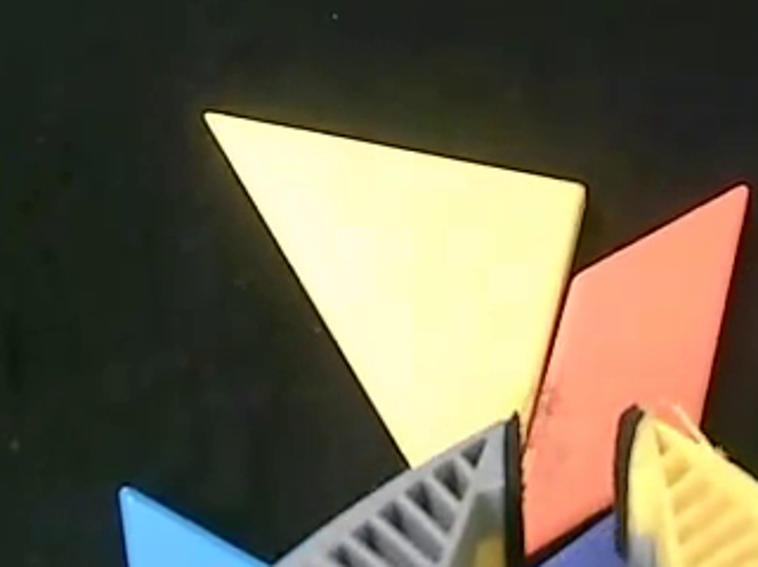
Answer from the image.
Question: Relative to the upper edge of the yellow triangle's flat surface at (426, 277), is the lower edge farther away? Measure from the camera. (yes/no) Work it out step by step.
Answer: Normal (right, down, forward): [-0.22, -0.38, -0.90]
Result: No

